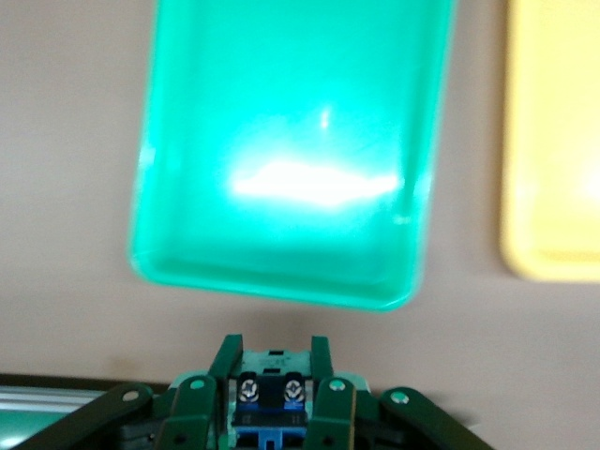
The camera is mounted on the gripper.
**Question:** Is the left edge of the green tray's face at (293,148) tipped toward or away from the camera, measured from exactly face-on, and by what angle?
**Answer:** away from the camera by 2°

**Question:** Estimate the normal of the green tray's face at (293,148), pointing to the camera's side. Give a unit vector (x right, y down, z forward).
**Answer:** (-0.02, 0.02, -1.00)

